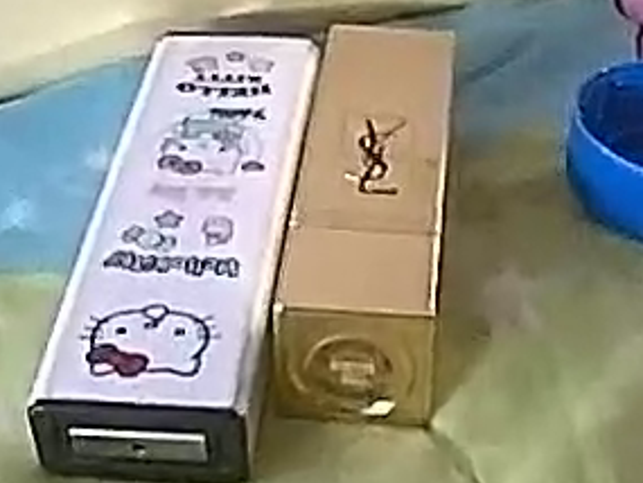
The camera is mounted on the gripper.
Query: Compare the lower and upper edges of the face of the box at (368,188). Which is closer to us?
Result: Lower
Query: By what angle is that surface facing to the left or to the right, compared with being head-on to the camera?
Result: Left by 3 deg
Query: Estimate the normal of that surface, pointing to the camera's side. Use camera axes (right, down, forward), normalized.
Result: x=-0.05, y=-0.76, z=-0.65
